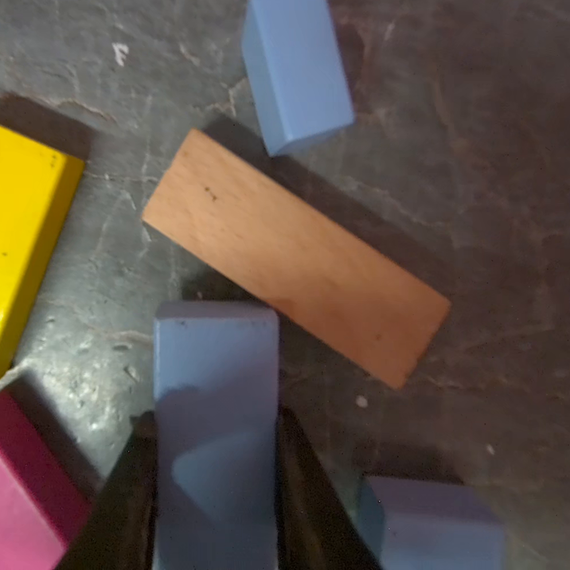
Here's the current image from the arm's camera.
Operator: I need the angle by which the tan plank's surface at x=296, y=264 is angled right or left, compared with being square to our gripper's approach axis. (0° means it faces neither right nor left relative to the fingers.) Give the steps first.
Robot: Normal (right, down, forward): [0.17, 0.20, -0.97]
Fingers: [-0.16, -0.58, 0.80]
Result: Left by 1°
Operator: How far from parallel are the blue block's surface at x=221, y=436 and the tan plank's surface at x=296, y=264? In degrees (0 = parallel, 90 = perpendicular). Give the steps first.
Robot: Normal (right, down, forward): [0.26, 0.09, -0.96]
Other normal: [0.17, 0.20, -0.97]
Result: 8°
